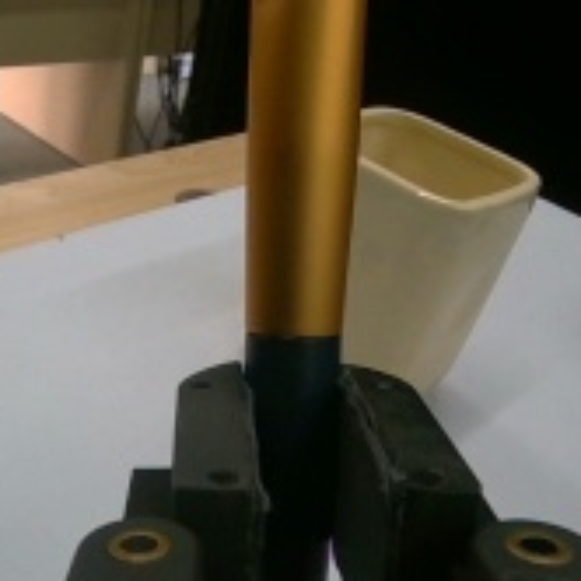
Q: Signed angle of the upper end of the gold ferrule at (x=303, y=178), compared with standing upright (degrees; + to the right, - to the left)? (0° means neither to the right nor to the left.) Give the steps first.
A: Ends: upper (x=313, y=0); lower (x=294, y=336)
Axis, lower to upper (right, down, forward): [0.05, -0.98, -0.19]
Up: [0.25, -0.84, -0.48]
Result: -14
